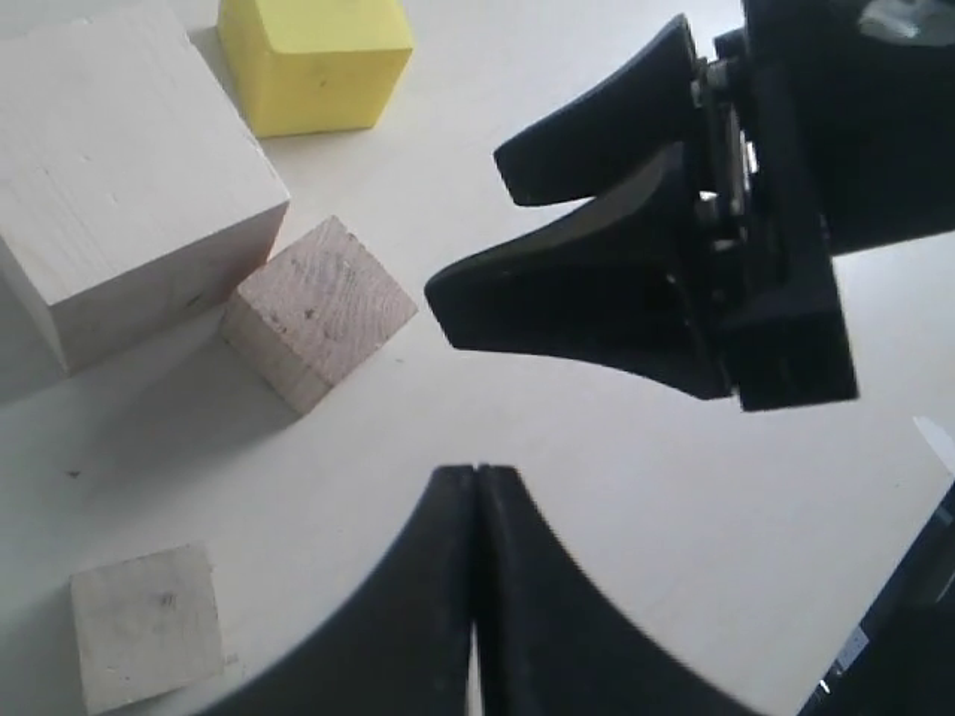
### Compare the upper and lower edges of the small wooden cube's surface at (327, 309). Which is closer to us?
Lower.

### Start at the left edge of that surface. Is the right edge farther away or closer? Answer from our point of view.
Farther away.

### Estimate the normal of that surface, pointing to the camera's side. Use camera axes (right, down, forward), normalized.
x=0.40, y=-0.26, z=-0.88

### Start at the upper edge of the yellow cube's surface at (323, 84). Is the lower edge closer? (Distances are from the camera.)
No.

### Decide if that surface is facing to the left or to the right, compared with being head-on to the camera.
Right.

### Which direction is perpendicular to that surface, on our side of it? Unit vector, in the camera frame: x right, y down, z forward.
x=0.32, y=0.94, z=-0.14

